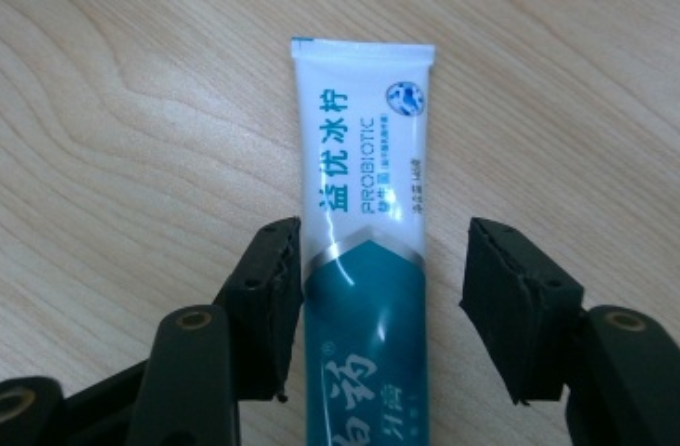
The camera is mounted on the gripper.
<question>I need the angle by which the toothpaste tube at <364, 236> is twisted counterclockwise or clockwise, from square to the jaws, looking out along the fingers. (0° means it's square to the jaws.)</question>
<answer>Counterclockwise by 1°</answer>
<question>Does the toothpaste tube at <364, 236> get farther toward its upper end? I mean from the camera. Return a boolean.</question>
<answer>True</answer>
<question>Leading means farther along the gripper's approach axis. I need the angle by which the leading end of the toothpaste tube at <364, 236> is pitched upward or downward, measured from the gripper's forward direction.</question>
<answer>Upward by 58°</answer>
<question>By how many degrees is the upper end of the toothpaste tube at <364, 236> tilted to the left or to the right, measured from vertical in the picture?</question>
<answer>To the left by 1°</answer>
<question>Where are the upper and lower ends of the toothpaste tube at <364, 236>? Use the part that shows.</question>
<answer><361, 34> and <366, 445></answer>
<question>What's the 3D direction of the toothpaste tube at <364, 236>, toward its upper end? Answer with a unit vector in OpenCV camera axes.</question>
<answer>[0.00, -0.97, 0.24]</answer>
